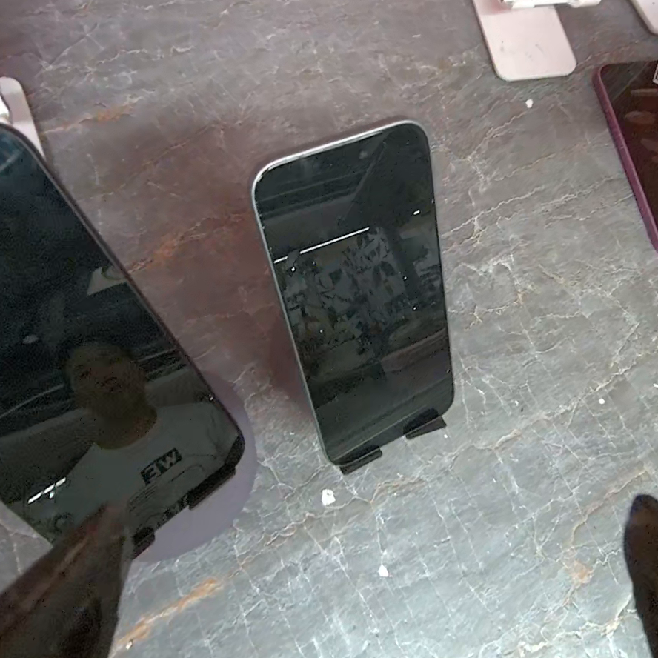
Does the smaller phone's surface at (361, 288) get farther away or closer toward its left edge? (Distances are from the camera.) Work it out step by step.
Normal (right, down, forward): [0.33, 0.53, -0.78]
Result: closer
